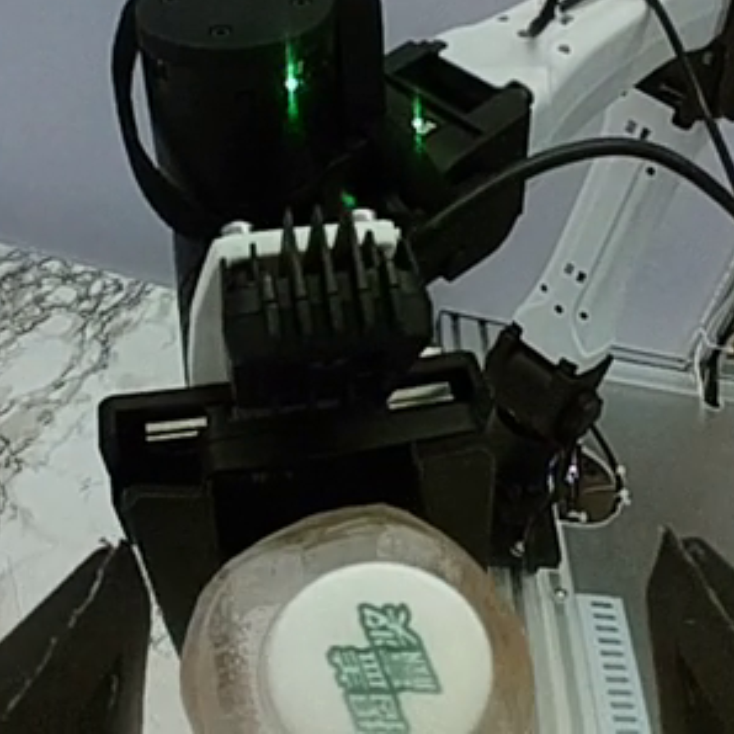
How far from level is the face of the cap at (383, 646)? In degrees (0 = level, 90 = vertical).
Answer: 28°
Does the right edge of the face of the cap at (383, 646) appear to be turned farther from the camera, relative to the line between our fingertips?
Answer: yes
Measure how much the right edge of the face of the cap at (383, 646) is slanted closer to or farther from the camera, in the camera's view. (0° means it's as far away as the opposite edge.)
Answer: 6° farther
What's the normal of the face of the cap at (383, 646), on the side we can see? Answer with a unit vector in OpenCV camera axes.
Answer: (0.10, -0.38, -0.92)
